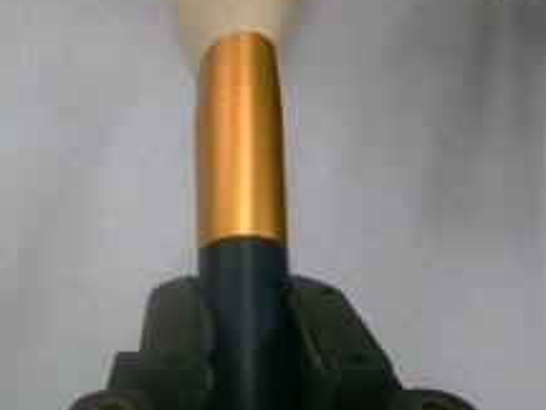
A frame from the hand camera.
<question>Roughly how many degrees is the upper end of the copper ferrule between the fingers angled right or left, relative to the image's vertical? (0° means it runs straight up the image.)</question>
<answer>0 degrees</answer>
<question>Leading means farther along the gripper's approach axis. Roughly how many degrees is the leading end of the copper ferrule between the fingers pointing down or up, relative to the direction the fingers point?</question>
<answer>up by 52 degrees</answer>
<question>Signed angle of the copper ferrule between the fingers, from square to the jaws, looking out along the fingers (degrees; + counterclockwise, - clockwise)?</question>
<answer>-3</answer>
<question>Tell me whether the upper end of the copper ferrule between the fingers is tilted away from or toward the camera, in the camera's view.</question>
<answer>away</answer>
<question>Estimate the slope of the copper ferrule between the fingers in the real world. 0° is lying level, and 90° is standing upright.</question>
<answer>9 degrees</answer>
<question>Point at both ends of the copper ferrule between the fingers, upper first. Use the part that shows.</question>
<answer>(x=242, y=31) and (x=241, y=245)</answer>
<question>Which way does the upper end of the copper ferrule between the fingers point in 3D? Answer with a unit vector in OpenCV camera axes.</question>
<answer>x=-0.03, y=-0.87, z=0.49</answer>
